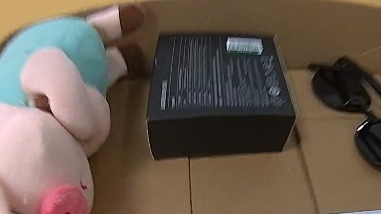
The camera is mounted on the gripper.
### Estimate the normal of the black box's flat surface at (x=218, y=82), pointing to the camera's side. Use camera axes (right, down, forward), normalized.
[0.00, -0.69, -0.73]

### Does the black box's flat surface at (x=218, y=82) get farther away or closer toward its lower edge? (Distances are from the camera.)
closer

